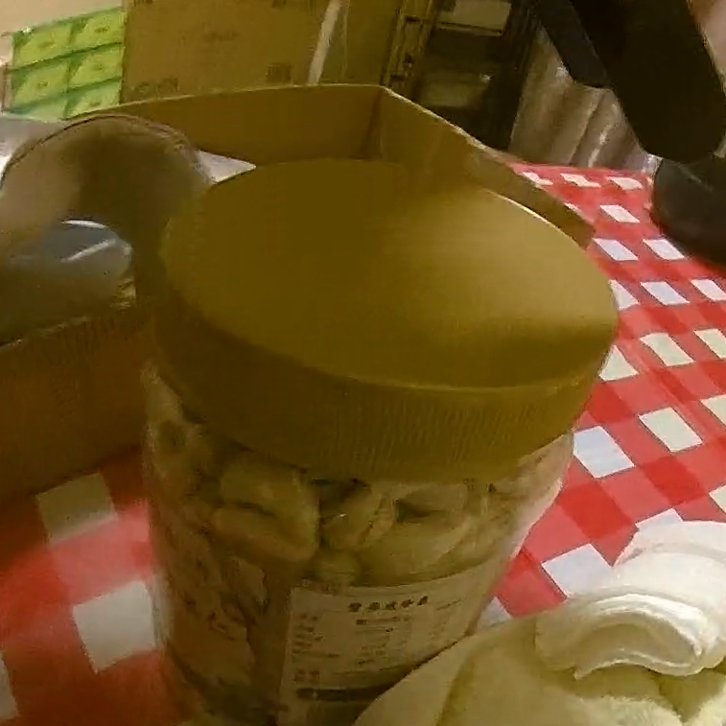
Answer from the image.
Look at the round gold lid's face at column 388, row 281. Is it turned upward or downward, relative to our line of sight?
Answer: upward
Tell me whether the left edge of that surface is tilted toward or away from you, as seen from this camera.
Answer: toward me
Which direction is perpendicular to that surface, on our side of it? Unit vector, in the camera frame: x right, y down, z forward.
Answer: x=0.14, y=-0.77, z=-0.62
